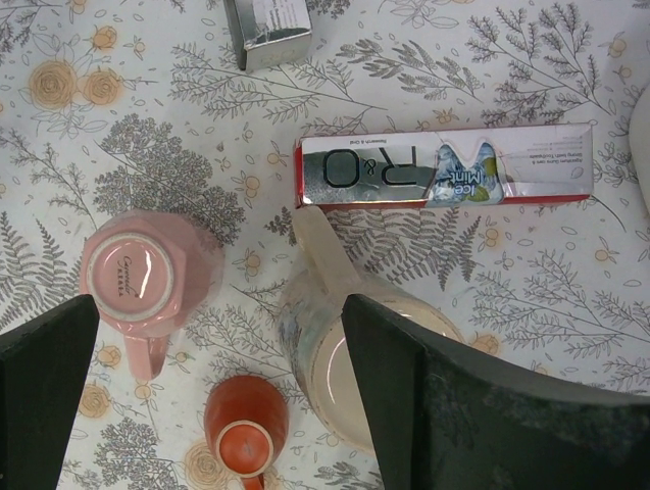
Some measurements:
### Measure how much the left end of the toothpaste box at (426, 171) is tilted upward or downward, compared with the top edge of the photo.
Down by 3°.

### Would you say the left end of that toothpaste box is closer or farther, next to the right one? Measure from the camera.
Closer.

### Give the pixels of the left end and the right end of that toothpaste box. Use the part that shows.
(295, 178) and (594, 163)

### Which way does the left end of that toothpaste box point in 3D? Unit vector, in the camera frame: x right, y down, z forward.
[-0.99, 0.04, -0.15]

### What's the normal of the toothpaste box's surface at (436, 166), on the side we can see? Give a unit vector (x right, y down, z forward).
[0.14, 0.02, -0.99]

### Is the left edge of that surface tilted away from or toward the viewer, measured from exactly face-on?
Toward.

